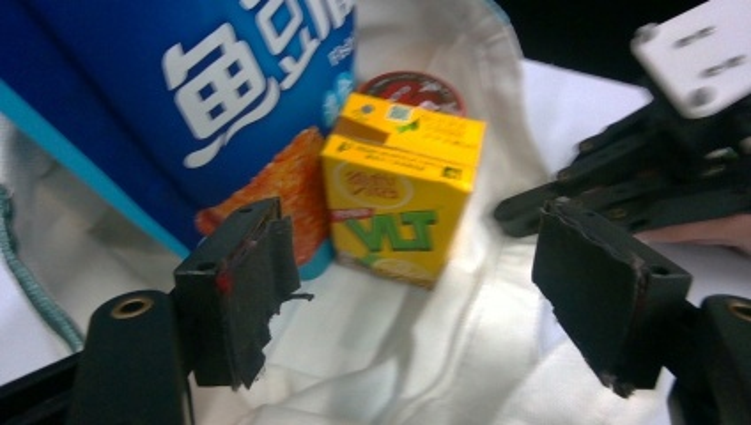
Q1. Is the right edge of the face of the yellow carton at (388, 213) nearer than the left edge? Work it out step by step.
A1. Normal (right, down, forward): (-0.28, 0.79, -0.55)
Result: yes

